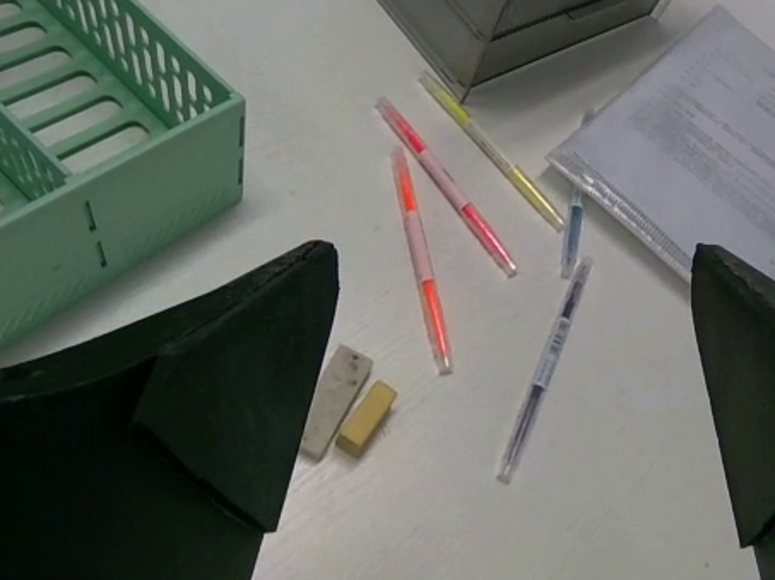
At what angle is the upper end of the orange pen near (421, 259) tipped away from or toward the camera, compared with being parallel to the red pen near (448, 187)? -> 9 degrees away from the camera
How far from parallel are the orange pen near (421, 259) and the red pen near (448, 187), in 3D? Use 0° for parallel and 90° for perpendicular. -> 24 degrees
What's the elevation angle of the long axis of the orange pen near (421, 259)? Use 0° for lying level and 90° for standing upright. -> 0 degrees
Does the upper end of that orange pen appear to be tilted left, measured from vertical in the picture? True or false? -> true
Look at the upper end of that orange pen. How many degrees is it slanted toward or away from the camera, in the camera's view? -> 26 degrees away from the camera
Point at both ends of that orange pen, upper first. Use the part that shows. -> (396, 148) and (446, 373)
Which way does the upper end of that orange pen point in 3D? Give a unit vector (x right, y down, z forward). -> [-0.18, -0.90, 0.40]
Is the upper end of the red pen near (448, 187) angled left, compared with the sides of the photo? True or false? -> true
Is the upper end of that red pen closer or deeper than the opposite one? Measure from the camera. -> deeper
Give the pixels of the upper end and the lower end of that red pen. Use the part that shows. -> (379, 99) and (515, 273)
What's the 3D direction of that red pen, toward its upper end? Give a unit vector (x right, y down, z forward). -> [-0.56, -0.78, 0.28]
